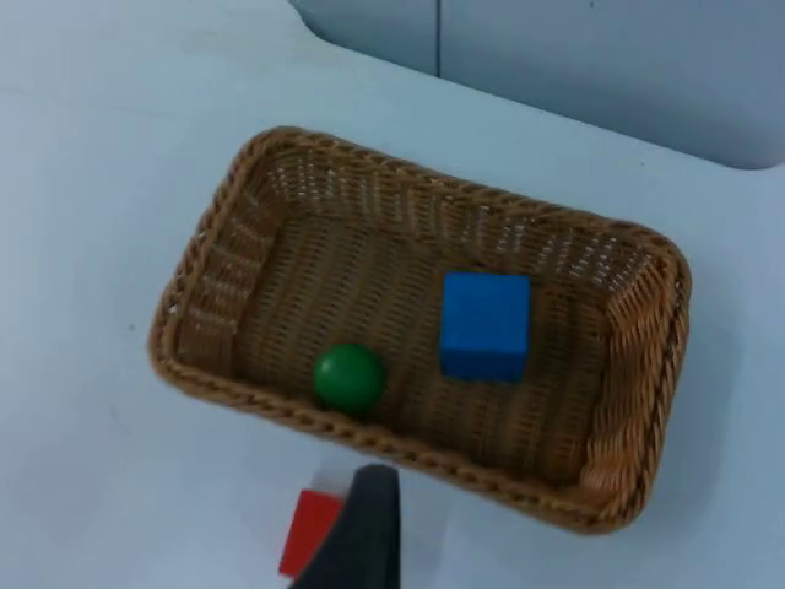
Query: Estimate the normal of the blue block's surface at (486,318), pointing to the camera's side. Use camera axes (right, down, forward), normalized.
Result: (-0.05, -0.41, -0.91)
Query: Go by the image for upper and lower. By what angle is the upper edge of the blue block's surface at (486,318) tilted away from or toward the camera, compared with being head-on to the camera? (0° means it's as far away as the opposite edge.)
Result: away by 22 degrees
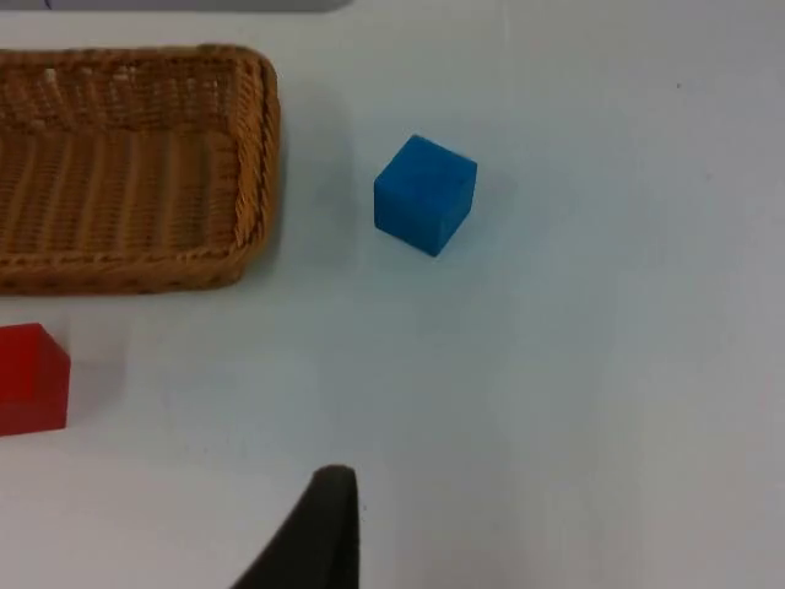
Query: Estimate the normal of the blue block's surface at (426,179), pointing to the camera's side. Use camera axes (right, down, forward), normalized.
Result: (0.00, -0.52, -0.86)
